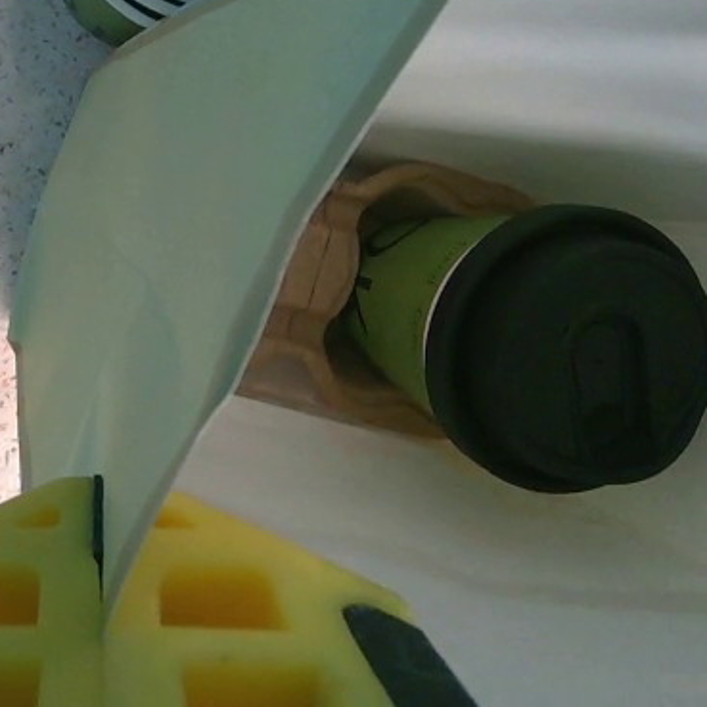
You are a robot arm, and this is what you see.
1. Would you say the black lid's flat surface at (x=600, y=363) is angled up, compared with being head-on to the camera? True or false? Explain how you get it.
Normal (right, down, forward): [0.43, 0.23, -0.87]
Result: false
